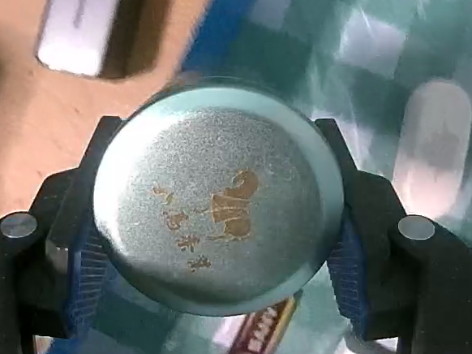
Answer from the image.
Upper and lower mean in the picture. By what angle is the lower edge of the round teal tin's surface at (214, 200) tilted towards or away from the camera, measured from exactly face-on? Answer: 12° away from the camera.
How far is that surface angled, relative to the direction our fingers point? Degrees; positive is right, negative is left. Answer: -1
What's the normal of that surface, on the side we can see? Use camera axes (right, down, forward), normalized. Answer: [0.03, 0.16, -0.99]
